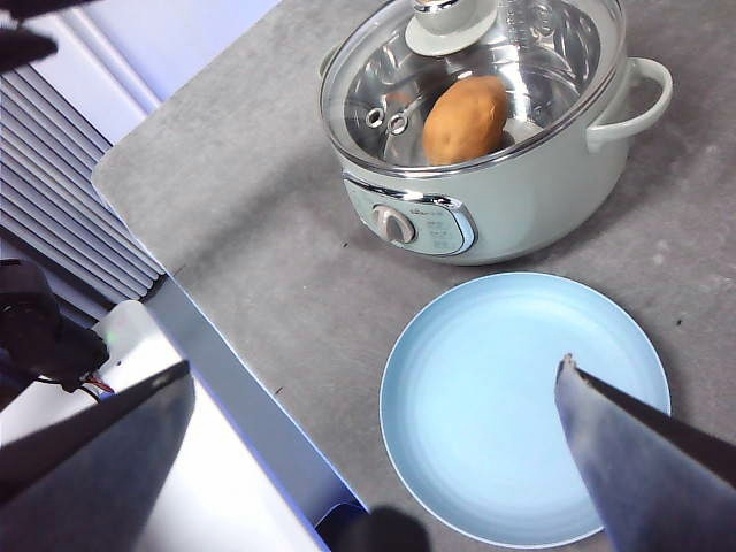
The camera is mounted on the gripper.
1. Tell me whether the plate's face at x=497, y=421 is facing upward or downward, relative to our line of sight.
Up
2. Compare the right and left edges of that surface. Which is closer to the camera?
Right
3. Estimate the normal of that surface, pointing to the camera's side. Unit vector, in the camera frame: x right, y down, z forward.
x=-0.36, y=-0.50, z=-0.79
